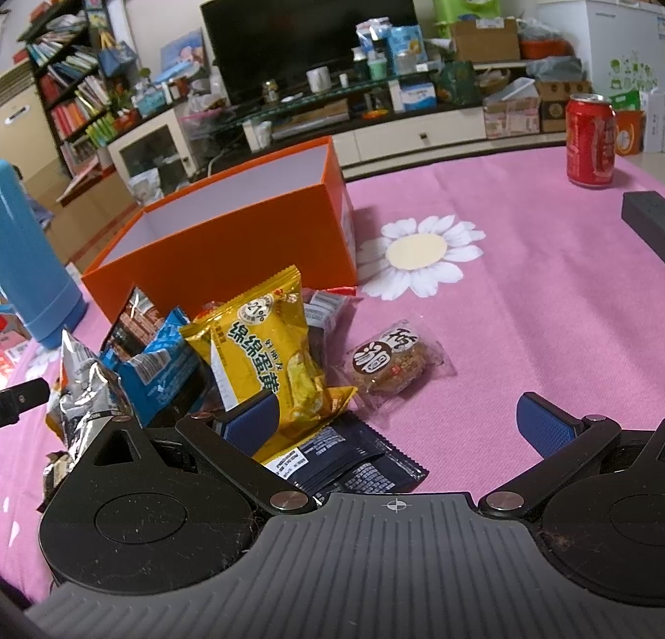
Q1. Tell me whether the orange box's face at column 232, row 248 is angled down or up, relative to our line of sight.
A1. Down.

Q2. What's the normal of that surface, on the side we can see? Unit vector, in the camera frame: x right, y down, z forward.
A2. [0.02, 0.67, -0.75]

